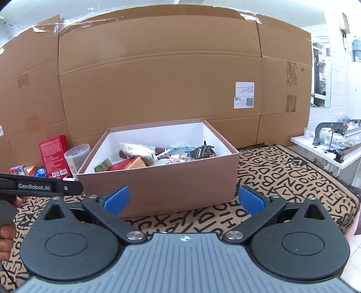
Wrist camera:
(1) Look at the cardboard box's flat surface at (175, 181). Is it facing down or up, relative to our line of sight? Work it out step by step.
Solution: Normal (right, down, forward): (0.17, 0.39, -0.91)
Result: down
